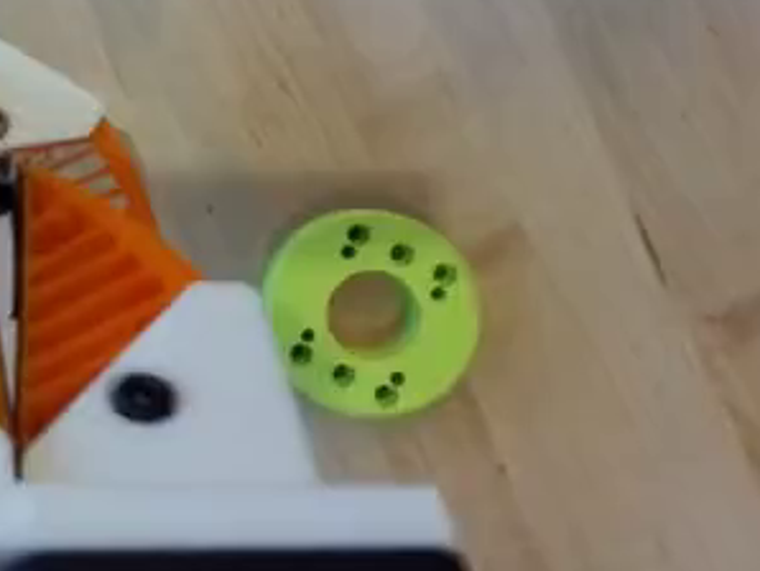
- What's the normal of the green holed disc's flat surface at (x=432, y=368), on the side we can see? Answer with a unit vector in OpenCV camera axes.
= [0.24, 0.12, -0.96]
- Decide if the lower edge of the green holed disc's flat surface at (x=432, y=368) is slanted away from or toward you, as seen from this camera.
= Away
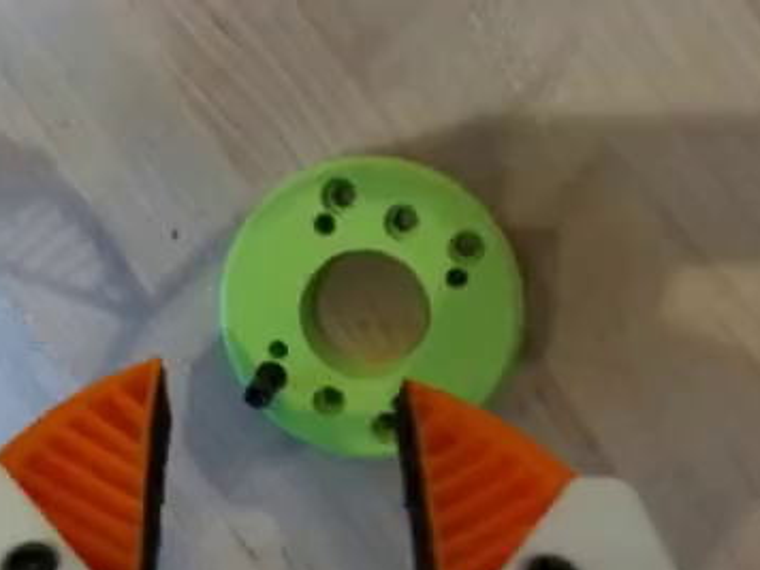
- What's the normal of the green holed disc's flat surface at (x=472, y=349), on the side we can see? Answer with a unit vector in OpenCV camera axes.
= [-0.11, 0.14, -0.99]
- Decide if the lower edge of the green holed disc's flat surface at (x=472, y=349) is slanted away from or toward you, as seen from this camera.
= Away
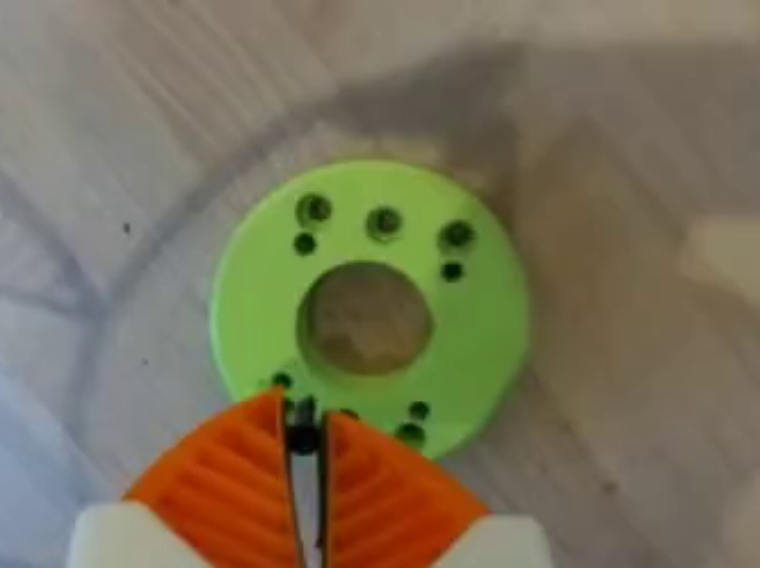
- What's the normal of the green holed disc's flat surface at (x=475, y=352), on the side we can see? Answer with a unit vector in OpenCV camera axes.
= [-0.10, 0.22, -0.97]
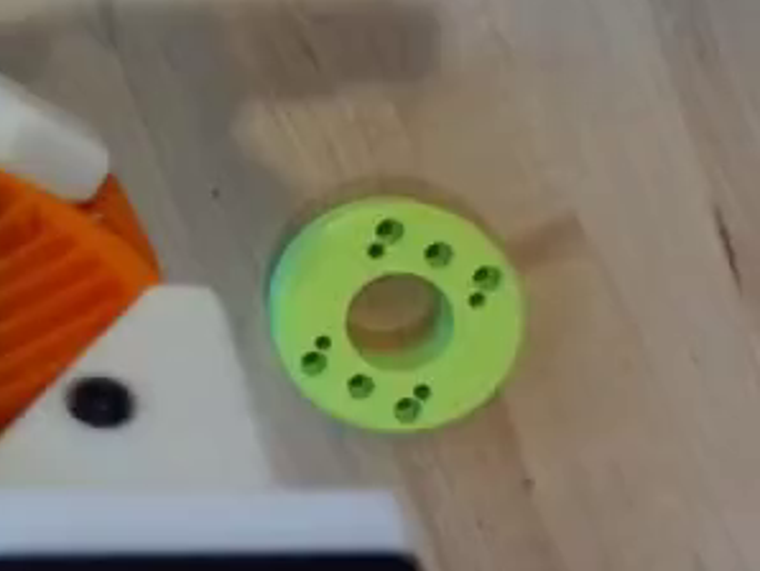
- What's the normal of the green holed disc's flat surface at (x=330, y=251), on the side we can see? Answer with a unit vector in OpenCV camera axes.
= [0.26, 0.26, -0.93]
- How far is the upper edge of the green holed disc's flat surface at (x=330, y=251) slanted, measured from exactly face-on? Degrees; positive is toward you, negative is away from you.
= 14
